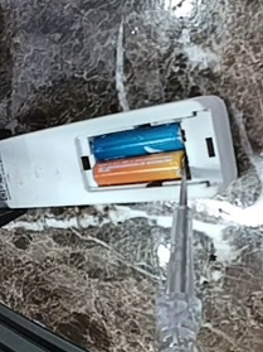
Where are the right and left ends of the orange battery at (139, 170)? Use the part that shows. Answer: (186, 164) and (93, 175)
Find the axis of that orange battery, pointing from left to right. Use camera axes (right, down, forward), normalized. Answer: x=0.82, y=-0.10, z=-0.56
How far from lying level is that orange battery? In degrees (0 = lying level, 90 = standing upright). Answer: 2 deg.
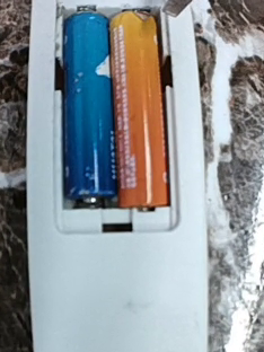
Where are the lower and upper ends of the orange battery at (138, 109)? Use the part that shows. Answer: (144, 208) and (130, 11)
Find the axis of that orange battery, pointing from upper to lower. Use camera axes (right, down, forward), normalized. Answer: x=0.06, y=0.99, z=-0.15
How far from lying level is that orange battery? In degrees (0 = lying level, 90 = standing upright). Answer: 3 deg.
